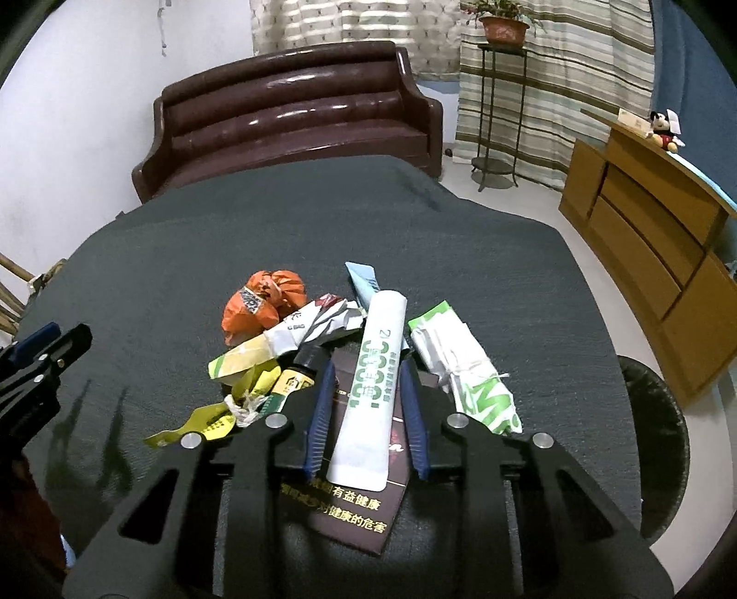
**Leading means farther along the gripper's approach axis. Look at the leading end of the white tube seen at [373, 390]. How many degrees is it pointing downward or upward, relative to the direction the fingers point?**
33 degrees upward

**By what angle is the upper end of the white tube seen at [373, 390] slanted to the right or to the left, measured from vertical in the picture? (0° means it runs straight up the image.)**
10 degrees to the right

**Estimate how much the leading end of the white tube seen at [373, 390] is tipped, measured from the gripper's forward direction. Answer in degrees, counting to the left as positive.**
-11

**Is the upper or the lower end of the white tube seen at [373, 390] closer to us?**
the lower end

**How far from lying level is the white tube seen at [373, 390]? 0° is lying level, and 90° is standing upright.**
2 degrees

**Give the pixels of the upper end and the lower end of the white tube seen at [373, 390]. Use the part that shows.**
[389, 290] and [356, 488]

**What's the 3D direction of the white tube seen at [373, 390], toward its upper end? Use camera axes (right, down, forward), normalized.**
[0.16, -0.74, 0.66]

